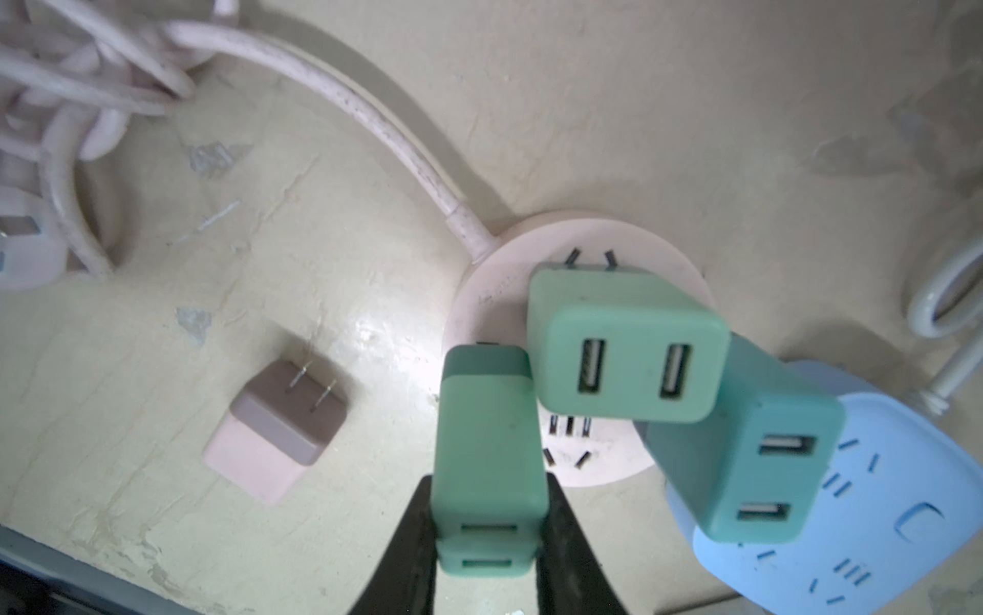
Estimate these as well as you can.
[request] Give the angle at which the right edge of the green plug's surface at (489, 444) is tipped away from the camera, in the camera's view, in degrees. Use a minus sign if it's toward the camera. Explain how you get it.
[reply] Normal (right, down, forward): (0.00, -0.76, -0.65)
Result: 0
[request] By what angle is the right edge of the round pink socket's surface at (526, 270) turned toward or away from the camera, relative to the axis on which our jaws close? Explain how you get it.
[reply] Normal (right, down, forward): (-0.03, 0.30, -0.95)
Line between the fingertips: (1.00, 0.00, 0.03)
Result: Toward by 3°
